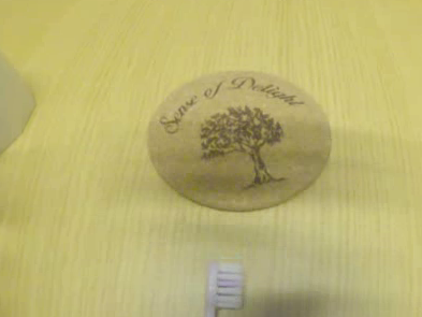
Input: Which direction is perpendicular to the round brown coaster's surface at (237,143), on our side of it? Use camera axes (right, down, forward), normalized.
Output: [-0.06, -0.56, -0.83]
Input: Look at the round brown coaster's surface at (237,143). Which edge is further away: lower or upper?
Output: Upper
